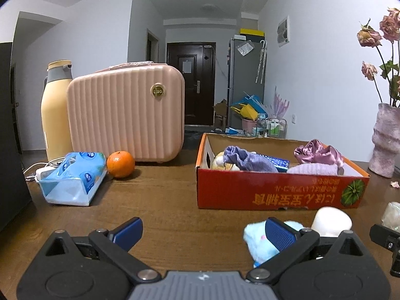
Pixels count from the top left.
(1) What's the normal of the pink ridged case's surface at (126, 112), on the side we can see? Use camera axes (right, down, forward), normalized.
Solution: (-0.01, 0.31, -0.95)
